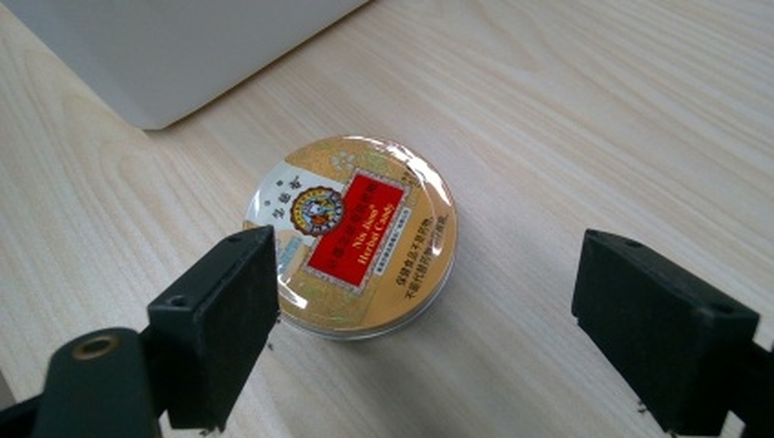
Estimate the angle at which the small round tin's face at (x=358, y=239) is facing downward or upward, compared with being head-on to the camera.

up by 22 deg

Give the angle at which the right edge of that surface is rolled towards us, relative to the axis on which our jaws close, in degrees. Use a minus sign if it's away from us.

2

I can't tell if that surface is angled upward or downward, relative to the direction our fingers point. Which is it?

up

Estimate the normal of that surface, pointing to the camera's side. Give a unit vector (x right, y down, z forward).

x=-0.03, y=-0.43, z=-0.90

